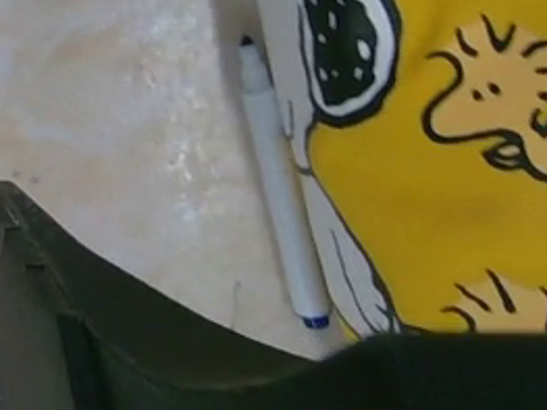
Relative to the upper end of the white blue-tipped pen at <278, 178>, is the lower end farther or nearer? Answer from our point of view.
farther
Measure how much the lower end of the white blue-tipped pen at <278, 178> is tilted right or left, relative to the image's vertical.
14° right
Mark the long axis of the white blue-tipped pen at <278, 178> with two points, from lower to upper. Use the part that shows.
<314, 328> and <242, 38>
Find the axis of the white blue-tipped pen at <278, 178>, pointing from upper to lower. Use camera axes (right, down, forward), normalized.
(0.19, 0.91, 0.36)
